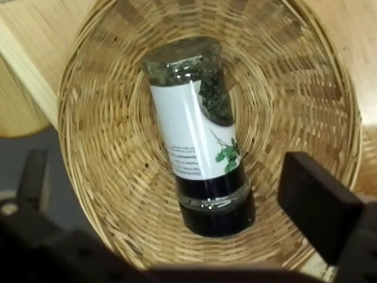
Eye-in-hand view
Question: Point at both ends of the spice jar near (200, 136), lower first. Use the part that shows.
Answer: (225, 235) and (176, 41)

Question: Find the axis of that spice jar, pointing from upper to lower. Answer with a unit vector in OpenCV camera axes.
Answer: (0.22, 0.89, 0.40)

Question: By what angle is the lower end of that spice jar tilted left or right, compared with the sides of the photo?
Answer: right by 14 degrees

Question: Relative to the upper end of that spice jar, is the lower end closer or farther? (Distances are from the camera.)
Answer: farther

